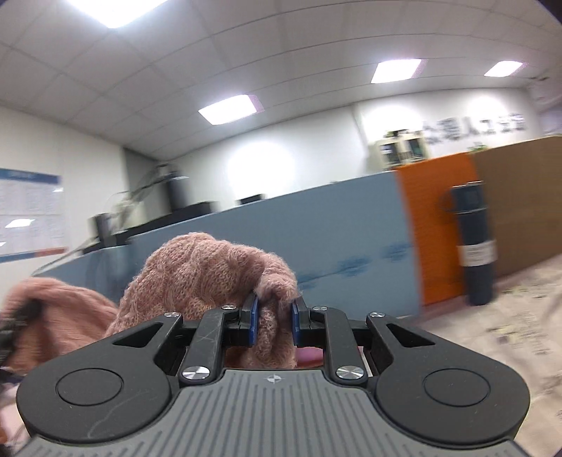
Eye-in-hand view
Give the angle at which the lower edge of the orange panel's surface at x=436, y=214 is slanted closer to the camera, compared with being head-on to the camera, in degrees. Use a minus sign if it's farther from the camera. -1
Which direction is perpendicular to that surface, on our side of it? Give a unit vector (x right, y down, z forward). (-0.22, 0.07, -0.97)
